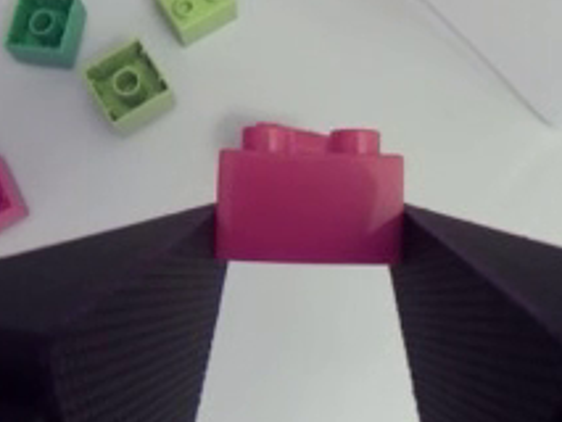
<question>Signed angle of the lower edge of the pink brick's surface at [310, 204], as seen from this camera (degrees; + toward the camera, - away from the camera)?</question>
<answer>-16</answer>
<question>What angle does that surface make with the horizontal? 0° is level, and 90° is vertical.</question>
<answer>26 degrees.</answer>
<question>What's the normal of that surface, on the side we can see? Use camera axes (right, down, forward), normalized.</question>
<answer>(-0.01, 0.29, -0.96)</answer>
